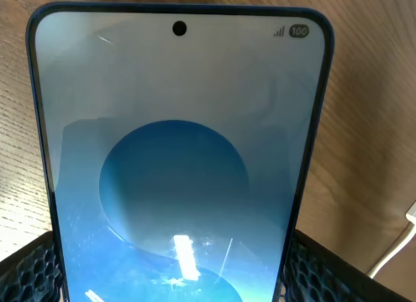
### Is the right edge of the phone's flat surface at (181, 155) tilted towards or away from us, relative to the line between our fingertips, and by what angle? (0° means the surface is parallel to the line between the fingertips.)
1 deg towards us

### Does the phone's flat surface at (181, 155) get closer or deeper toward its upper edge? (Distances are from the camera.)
closer

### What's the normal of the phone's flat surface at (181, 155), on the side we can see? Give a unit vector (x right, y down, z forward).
[0.12, 0.32, -0.94]

